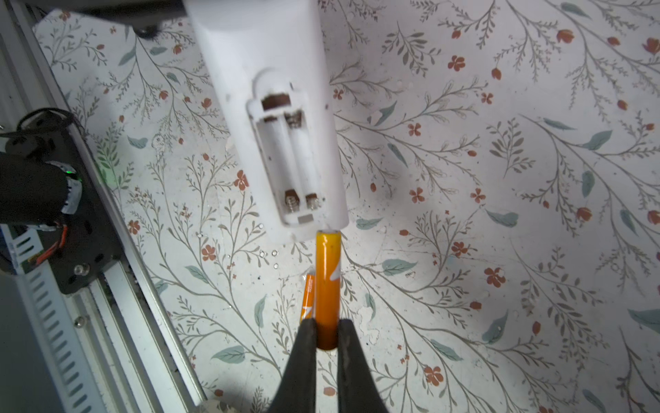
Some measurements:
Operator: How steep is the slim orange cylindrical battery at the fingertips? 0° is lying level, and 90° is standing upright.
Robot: 9°
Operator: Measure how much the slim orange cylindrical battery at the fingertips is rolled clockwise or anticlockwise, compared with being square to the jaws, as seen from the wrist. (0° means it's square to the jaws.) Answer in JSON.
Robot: {"direction": "clockwise", "degrees": 3}
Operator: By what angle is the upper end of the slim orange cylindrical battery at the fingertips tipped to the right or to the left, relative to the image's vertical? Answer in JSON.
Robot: {"direction": "right", "degrees": 2}
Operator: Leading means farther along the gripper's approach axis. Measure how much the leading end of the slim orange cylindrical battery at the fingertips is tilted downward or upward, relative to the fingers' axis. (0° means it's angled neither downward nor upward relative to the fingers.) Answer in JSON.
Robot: {"direction": "up", "degrees": 64}
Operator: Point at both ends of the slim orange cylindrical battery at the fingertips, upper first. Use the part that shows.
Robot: (330, 231) and (325, 349)
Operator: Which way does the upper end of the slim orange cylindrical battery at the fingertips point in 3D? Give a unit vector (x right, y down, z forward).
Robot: x=0.04, y=-1.00, z=-0.03
